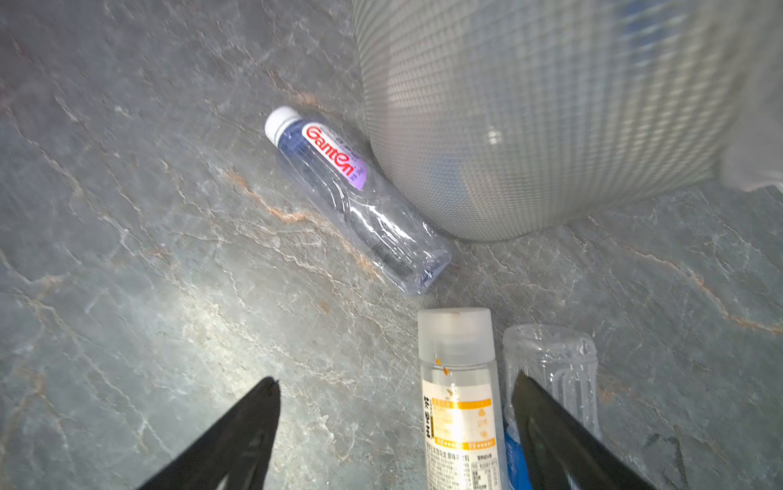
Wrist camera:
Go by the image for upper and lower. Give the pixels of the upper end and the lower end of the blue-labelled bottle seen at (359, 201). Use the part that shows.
(272, 112) and (435, 279)
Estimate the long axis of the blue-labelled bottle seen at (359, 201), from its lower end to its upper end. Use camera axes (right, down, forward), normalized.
x=-0.72, y=-0.69, z=0.01
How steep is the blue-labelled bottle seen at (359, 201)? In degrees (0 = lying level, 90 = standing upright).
3 degrees
